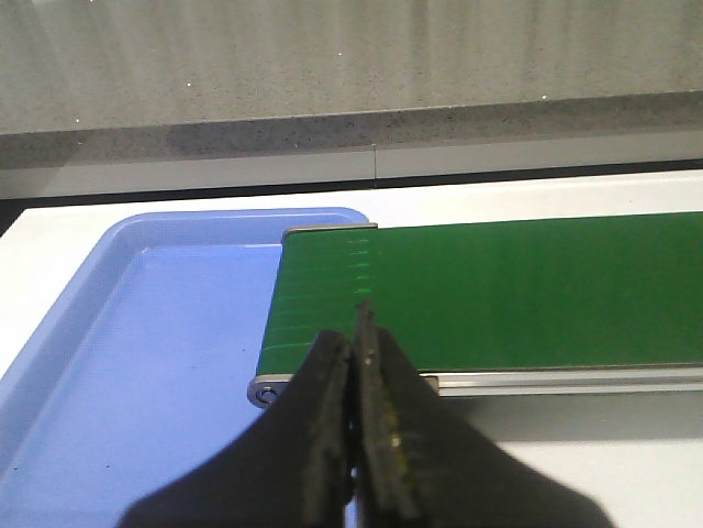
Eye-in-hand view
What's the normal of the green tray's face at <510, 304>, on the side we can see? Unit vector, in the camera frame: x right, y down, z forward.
x=-0.09, y=-0.77, z=-0.63
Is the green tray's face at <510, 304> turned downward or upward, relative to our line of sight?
upward
